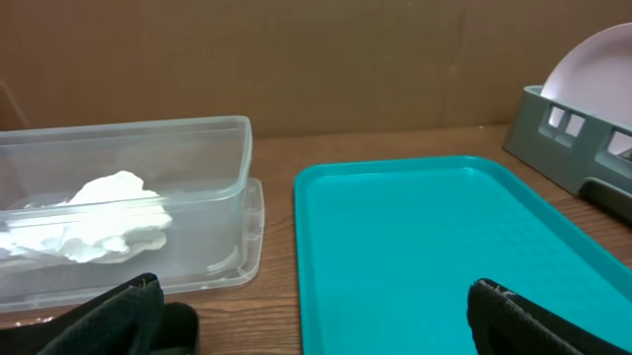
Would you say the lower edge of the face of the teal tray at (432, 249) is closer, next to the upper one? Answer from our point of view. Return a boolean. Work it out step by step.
Normal (right, down, forward): [-0.02, -0.86, -0.51]
Result: True

